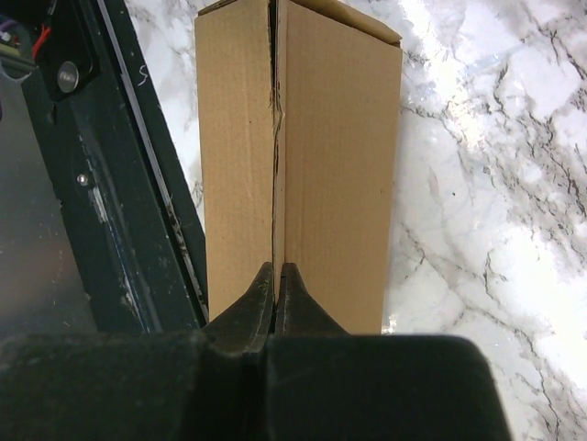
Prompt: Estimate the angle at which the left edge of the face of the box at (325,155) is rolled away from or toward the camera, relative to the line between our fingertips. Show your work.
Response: Normal (right, down, forward): x=0.66, y=0.15, z=-0.73
Line between the fingertips: x=1.00, y=-0.01, z=-0.01
Result: 42 degrees toward

